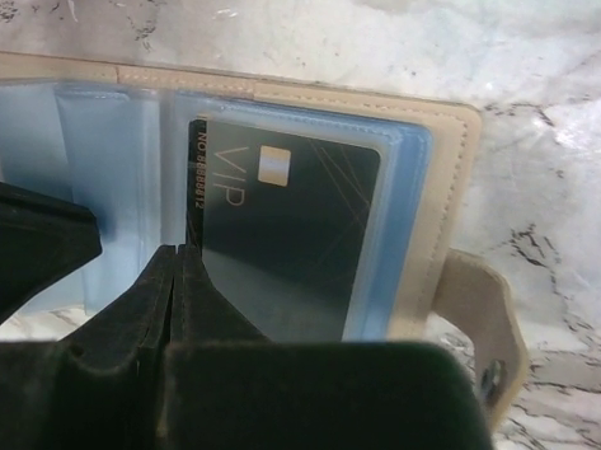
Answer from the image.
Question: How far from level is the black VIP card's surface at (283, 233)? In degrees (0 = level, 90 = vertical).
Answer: 1 degree

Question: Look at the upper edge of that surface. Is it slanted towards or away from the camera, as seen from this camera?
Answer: Towards

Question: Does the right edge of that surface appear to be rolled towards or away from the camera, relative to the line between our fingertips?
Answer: Towards

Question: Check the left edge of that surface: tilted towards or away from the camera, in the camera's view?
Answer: Away

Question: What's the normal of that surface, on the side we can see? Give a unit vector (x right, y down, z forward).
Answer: x=-0.21, y=0.47, z=-0.86

